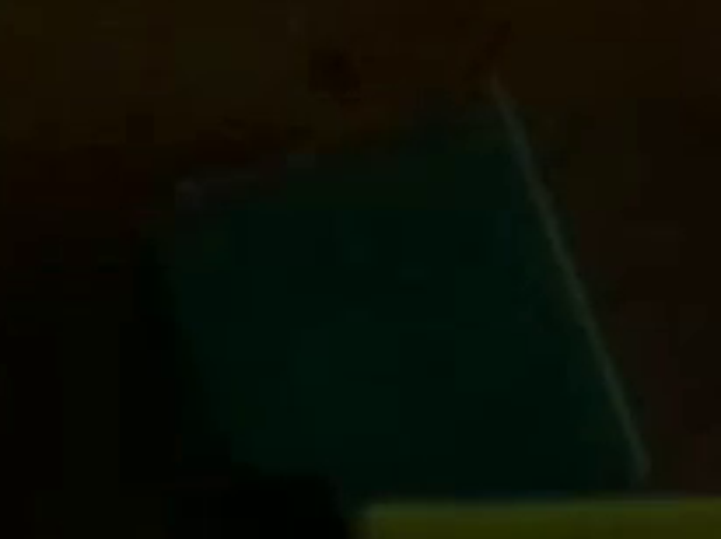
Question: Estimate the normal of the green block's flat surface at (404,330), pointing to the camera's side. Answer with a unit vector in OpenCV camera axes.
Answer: x=0.17, y=-0.06, z=-0.98

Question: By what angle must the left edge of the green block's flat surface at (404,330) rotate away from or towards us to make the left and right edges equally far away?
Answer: turn it away from us by 11°

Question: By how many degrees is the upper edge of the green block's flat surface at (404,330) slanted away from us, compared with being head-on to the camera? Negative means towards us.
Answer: 2

